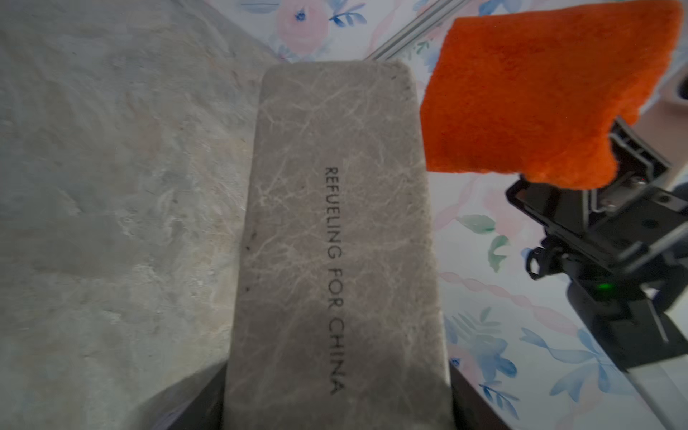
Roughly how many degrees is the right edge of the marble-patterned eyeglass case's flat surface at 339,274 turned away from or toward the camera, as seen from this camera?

0 degrees

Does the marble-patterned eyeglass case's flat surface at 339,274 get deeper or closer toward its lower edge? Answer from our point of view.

closer

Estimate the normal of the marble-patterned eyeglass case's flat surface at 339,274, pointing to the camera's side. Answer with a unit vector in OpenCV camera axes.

[0.01, -0.38, -0.92]

